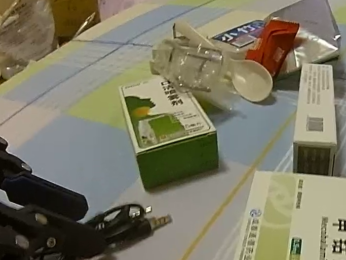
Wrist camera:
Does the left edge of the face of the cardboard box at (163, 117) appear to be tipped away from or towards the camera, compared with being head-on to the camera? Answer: Away
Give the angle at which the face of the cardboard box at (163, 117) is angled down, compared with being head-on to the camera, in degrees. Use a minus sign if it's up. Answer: -61
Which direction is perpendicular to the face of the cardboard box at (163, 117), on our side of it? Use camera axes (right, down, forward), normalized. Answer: x=-0.15, y=-0.84, z=-0.52
